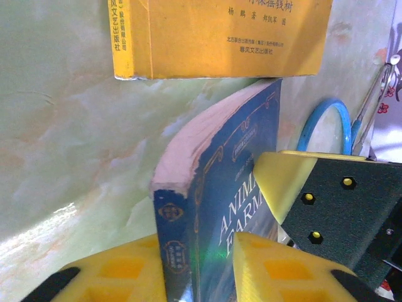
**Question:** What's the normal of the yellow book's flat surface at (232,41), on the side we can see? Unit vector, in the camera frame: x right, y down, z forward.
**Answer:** x=0.69, y=0.28, z=-0.67

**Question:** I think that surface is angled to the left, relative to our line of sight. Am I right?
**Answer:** No

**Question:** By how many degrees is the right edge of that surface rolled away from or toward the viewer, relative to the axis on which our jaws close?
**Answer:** 45 degrees away

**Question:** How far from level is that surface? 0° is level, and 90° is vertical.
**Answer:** 2 degrees

